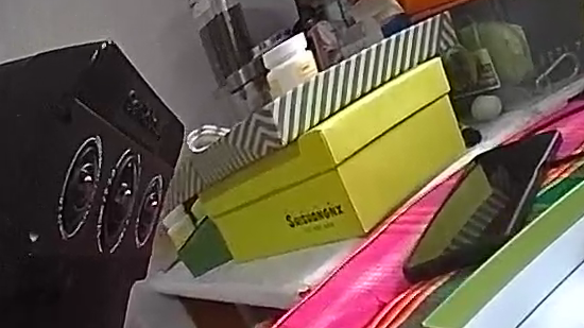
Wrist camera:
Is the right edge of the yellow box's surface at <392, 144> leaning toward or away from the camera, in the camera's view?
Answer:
away from the camera
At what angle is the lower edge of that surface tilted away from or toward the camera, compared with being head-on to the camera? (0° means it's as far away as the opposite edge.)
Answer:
8 deg toward the camera
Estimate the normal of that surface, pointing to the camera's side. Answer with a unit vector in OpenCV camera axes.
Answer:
x=0.50, y=-0.11, z=-0.86
